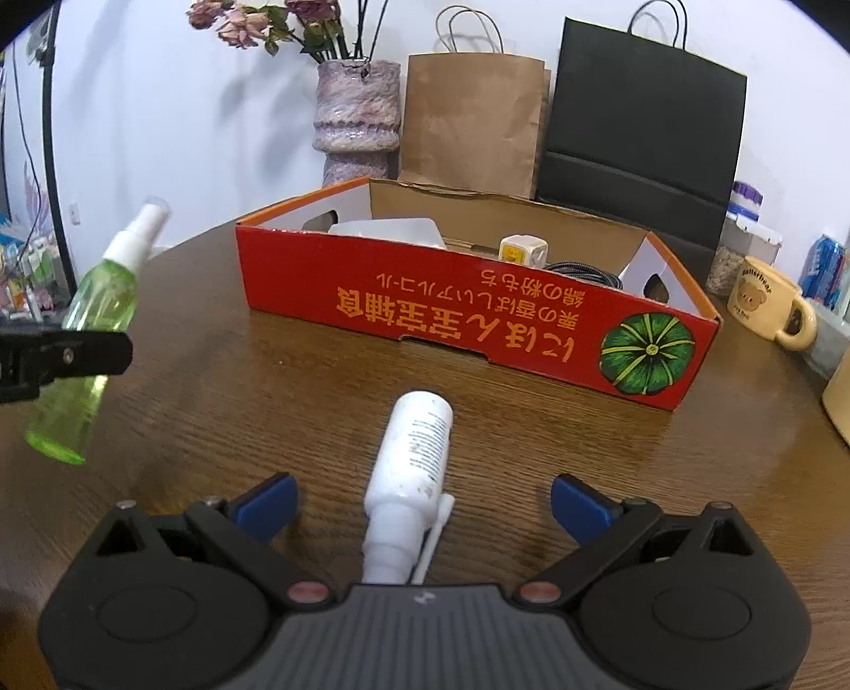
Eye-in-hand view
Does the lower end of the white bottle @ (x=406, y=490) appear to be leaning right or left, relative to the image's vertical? left
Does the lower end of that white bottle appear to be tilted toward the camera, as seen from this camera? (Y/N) Y
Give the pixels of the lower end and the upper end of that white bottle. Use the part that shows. (x=390, y=588) and (x=423, y=390)
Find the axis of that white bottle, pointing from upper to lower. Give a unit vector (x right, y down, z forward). [-0.12, 0.64, -0.76]
